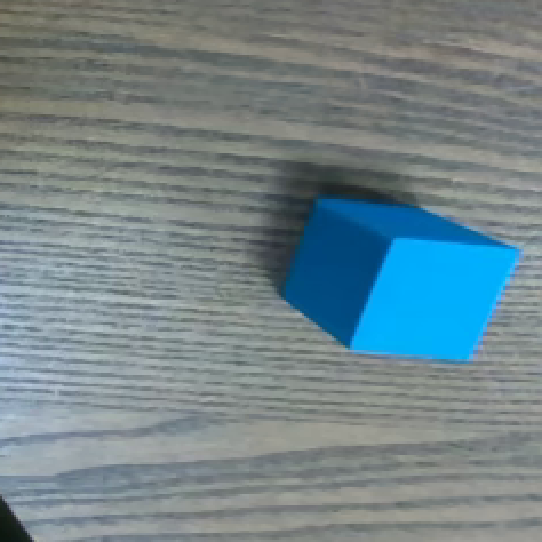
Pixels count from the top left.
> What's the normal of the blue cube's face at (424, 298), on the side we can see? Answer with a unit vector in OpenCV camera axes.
x=0.45, y=0.38, z=-0.81
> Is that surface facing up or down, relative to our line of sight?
Down.
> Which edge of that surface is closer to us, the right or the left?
Left.
